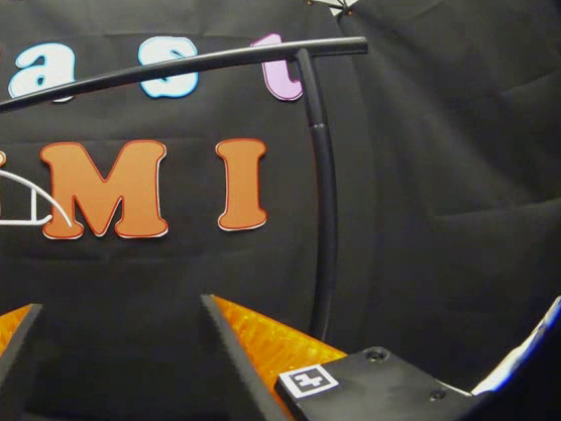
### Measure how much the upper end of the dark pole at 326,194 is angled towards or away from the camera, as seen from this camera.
1° towards

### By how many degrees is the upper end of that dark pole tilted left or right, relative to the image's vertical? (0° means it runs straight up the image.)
3° left

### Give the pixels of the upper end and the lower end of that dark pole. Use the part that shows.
300,49 and 316,340

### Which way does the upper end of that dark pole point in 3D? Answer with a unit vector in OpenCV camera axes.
[-0.05, -1.00, -0.06]

